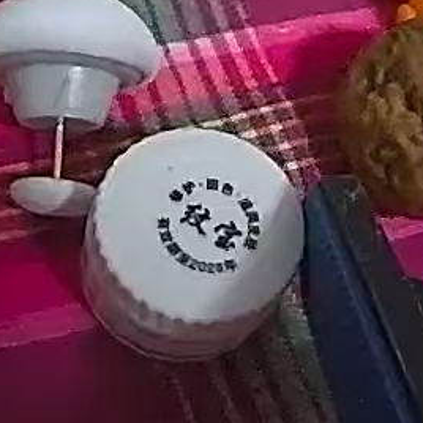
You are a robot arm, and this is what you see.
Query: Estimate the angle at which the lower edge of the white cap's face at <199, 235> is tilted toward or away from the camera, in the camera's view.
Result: Toward the camera by 15°.
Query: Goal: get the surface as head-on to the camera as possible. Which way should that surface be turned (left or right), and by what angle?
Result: Turn it left by 14°.
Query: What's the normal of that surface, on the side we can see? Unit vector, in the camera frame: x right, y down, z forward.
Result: (0.24, -0.28, -0.93)
